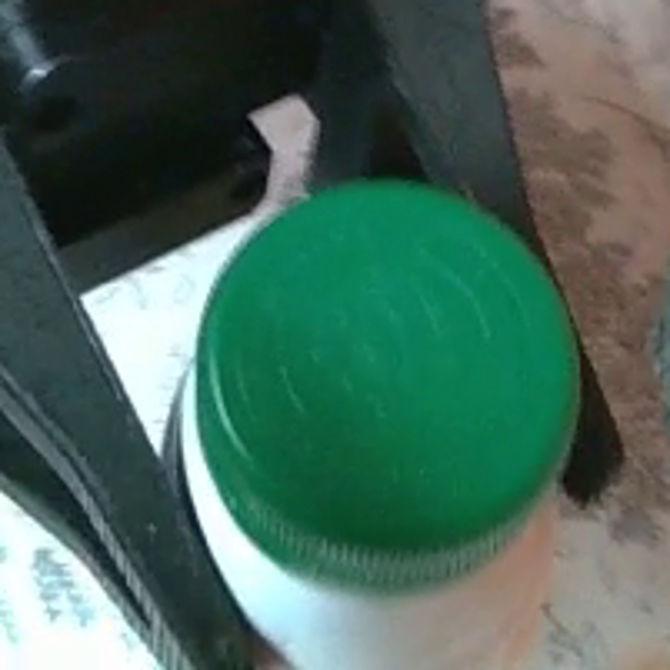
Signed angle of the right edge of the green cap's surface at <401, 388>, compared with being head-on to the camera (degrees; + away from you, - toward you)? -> 4
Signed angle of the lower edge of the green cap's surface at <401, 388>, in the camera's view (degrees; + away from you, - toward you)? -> -21
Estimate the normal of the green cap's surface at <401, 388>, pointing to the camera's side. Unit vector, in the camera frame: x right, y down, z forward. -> [0.02, -0.38, -0.92]
